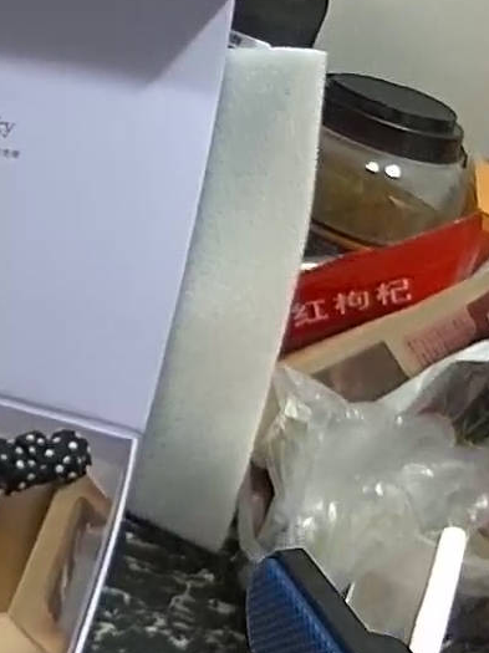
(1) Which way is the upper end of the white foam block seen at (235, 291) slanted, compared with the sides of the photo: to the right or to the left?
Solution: To the right
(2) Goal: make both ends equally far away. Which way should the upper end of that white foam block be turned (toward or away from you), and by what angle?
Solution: Turn it 10 degrees away from me
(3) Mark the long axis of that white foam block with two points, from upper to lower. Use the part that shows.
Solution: (285, 44) and (166, 534)
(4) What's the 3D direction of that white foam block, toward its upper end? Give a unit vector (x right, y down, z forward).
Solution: x=0.25, y=-0.95, z=-0.19
